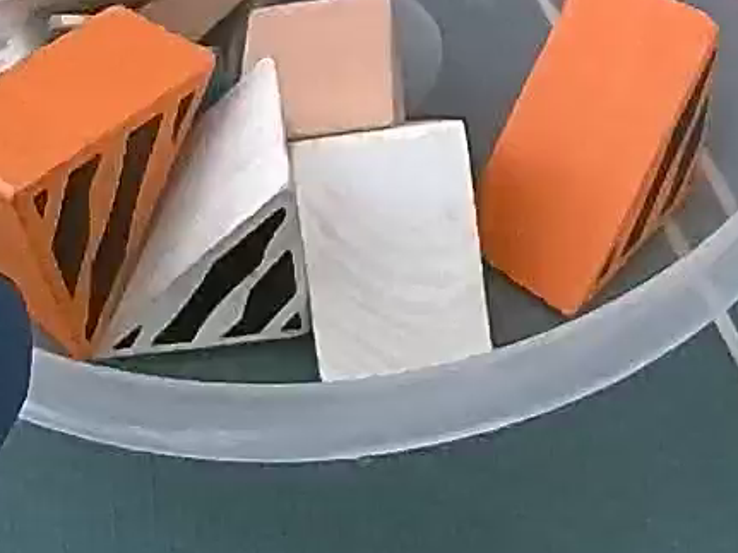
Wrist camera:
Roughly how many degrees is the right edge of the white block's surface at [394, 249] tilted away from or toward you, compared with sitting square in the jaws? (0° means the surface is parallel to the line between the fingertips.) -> 9 degrees away
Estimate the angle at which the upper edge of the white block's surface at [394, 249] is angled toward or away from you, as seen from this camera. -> 6 degrees toward
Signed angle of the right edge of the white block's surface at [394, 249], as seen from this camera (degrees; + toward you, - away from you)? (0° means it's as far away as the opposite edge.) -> -7
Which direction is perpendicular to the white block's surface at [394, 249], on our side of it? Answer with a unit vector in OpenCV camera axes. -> [0.09, 0.13, -0.99]
